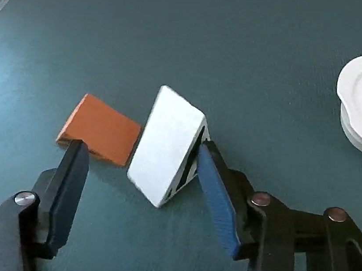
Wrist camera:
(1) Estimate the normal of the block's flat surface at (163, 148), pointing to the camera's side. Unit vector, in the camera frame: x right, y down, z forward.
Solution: (-0.68, -0.03, -0.73)
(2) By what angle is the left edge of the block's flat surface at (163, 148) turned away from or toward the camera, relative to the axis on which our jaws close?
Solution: Away by 51°.
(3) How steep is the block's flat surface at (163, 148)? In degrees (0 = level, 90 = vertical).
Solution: 41°.
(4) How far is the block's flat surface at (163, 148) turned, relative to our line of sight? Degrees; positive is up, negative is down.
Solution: 1
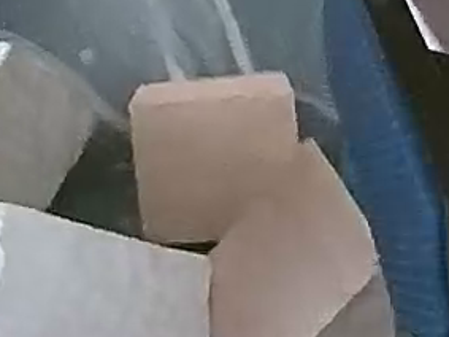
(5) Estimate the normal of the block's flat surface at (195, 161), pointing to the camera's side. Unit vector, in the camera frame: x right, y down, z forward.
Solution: (-0.19, 0.12, -0.97)
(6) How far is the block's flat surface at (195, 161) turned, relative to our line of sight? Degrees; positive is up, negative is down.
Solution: -6
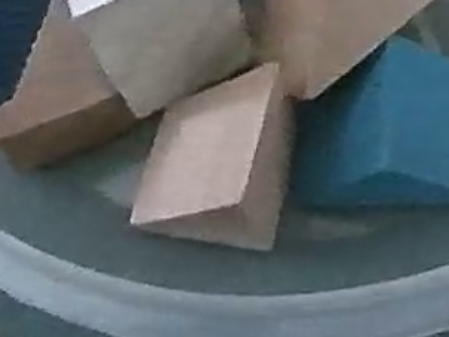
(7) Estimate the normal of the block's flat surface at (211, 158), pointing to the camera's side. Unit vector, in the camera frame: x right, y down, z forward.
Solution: (-0.59, -0.38, -0.71)
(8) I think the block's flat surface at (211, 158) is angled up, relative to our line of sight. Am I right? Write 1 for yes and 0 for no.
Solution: 1
